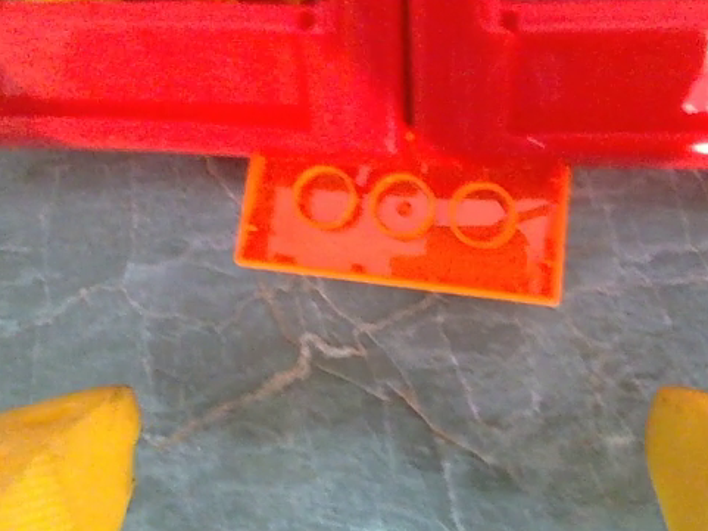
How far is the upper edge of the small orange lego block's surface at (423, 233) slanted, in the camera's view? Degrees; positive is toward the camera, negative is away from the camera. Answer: 3
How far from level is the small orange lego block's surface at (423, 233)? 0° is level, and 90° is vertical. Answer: 5°
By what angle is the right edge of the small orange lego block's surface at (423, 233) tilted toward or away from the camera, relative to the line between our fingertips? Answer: 8° toward
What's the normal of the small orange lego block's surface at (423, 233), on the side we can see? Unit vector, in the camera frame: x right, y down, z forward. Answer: x=-0.20, y=0.10, z=-0.98
